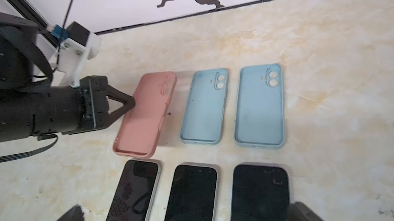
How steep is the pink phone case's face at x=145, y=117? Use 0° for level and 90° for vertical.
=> 3 degrees
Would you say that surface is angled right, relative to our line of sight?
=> no
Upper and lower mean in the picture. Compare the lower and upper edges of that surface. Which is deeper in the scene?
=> upper
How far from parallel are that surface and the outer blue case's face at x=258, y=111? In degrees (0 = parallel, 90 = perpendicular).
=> 3 degrees
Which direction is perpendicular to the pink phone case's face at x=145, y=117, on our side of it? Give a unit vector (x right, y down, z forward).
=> x=-0.30, y=-0.49, z=-0.82
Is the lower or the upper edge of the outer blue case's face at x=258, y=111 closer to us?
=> lower
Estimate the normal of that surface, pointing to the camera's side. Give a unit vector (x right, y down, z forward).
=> x=-0.31, y=-0.52, z=-0.80
